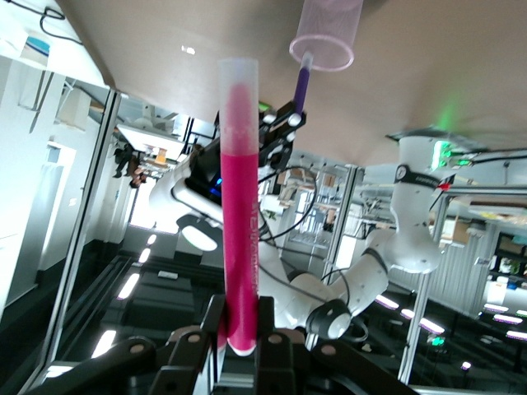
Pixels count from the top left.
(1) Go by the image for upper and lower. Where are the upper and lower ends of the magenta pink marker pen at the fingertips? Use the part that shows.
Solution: 237,58 and 242,355
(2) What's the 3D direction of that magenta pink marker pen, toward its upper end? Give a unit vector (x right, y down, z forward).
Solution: (0.01, -0.96, -0.27)
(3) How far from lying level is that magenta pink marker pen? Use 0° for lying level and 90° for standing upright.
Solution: 68 deg
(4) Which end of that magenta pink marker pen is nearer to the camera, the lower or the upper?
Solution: upper
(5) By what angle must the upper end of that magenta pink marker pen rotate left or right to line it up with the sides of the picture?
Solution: turn it 1 deg right
